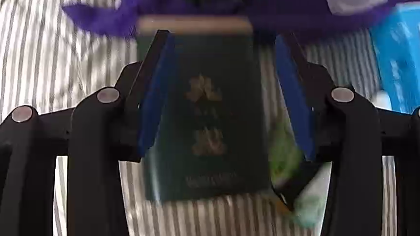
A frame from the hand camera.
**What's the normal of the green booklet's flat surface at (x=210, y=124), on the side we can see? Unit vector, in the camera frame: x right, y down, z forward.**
(0.19, -0.03, -0.98)

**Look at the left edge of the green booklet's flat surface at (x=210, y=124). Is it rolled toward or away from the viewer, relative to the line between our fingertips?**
toward the viewer

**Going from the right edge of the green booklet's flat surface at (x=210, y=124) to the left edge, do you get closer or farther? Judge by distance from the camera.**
closer

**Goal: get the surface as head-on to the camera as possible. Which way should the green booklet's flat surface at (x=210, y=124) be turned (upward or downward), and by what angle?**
0°

